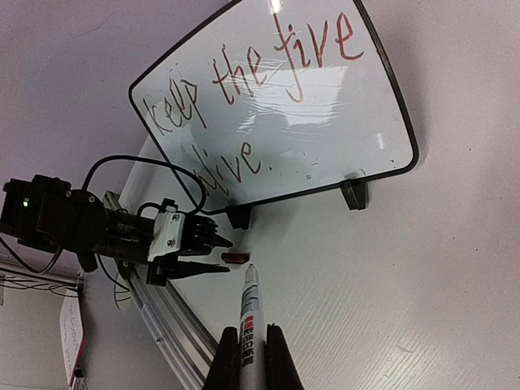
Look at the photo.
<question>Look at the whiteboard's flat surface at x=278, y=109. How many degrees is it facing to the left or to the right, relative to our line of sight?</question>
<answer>Left by 21°.</answer>
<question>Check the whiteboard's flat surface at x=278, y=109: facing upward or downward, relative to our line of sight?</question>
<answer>Down.</answer>
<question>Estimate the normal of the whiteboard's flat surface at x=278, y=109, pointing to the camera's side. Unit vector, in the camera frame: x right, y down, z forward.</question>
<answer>x=-0.38, y=0.60, z=-0.71</answer>
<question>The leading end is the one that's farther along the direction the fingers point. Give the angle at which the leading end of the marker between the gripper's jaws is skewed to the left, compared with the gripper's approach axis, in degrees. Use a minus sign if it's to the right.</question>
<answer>1</answer>
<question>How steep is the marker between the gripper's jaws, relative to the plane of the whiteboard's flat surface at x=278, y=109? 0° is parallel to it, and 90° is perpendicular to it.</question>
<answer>47°.</answer>
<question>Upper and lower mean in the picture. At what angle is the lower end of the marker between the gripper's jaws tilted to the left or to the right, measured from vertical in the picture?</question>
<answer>Right by 1°.</answer>
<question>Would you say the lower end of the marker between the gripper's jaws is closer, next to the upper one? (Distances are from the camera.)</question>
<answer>Yes.</answer>
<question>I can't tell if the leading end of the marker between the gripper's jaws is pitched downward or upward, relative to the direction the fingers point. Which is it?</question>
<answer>Down.</answer>
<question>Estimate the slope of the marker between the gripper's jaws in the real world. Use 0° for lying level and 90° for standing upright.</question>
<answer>44°.</answer>
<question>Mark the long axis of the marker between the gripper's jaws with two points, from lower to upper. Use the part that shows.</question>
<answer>x=253, y=389 and x=251, y=264</answer>
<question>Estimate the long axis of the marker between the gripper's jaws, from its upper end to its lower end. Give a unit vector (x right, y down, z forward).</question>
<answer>x=0.03, y=0.06, z=-1.00</answer>
